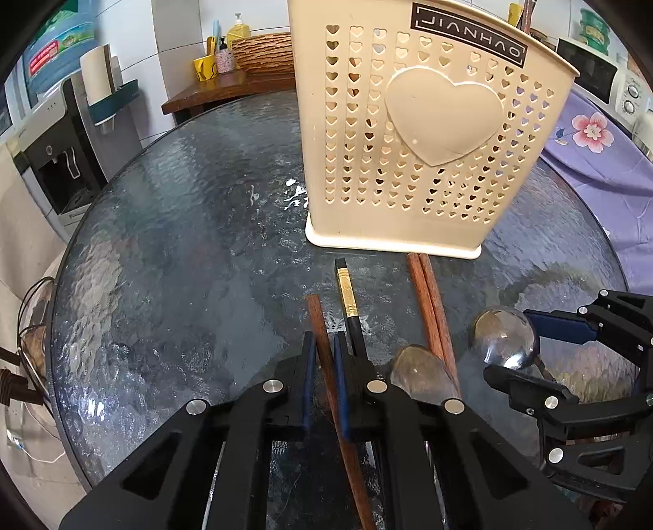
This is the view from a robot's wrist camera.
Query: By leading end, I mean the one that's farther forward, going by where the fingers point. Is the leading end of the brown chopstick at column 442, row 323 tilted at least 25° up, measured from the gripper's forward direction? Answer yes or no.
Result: Yes.
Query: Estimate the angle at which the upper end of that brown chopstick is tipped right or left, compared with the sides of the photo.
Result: Left by 14°.
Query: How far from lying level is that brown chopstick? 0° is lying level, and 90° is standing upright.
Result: 0°.
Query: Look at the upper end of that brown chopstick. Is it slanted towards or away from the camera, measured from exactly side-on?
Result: Away.
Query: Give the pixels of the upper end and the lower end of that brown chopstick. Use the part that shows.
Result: column 422, row 253 and column 456, row 394
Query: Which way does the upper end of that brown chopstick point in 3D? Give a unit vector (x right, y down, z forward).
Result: (-0.03, -0.80, 0.60)
